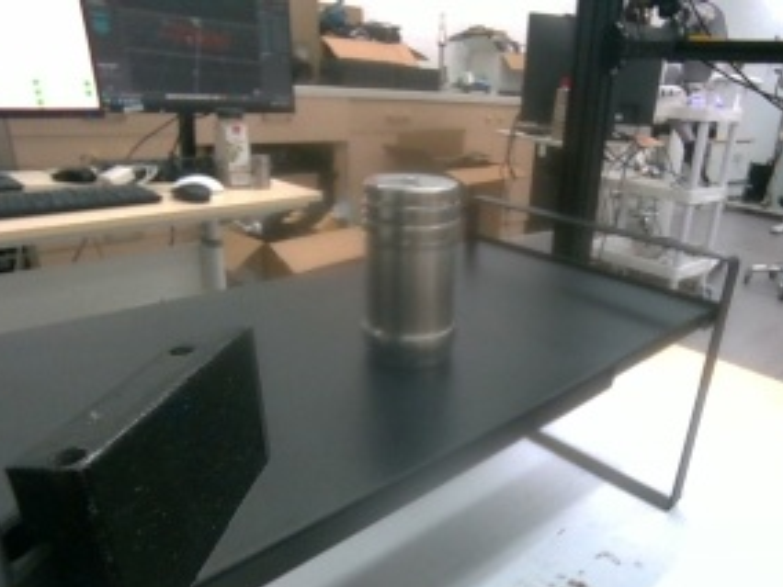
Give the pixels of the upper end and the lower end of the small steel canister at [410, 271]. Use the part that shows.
[410, 174] and [410, 365]

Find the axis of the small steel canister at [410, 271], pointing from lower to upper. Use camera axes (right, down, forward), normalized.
x=-0.01, y=-0.94, z=-0.33

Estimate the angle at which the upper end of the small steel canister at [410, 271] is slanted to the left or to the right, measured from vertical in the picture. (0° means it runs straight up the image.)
0°

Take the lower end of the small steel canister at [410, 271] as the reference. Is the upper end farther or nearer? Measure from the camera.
Nearer

